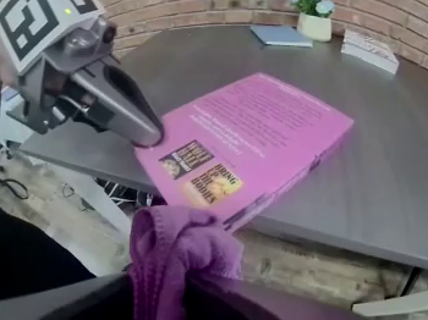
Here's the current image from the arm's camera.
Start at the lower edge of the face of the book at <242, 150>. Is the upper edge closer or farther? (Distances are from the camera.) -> Farther
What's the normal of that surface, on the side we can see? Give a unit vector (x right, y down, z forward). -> x=-0.01, y=-0.66, z=-0.75
